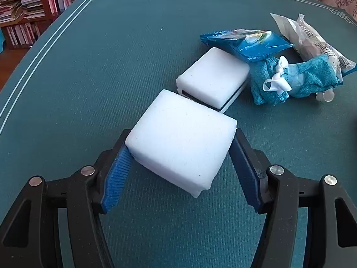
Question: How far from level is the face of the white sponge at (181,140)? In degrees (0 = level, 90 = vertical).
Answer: 6 degrees

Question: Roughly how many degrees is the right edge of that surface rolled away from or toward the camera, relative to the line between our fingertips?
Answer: 2 degrees away

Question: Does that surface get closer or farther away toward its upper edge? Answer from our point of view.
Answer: farther away

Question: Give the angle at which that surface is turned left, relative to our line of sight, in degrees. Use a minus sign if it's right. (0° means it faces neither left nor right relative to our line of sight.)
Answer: -2

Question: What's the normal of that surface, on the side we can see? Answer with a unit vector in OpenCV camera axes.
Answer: (0.02, -0.37, -0.93)

